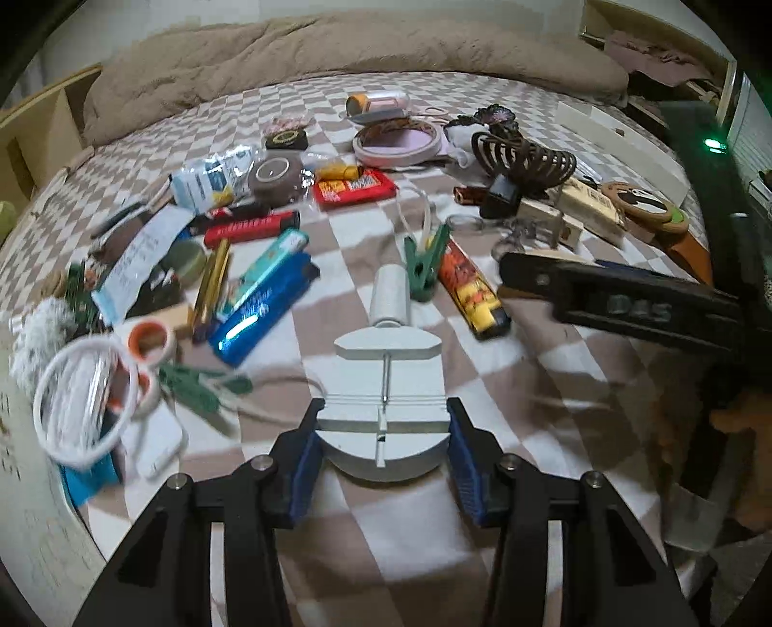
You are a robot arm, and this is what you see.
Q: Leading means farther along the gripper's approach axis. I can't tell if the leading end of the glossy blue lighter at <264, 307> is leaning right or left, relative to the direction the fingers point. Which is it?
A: Right.
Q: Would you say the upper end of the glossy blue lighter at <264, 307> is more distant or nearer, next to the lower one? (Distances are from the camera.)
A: More distant.
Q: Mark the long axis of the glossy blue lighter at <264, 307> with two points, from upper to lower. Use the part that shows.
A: <311, 257> and <220, 359>
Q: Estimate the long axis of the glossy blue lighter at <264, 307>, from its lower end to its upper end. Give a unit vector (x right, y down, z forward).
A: (0.48, -0.70, 0.52)
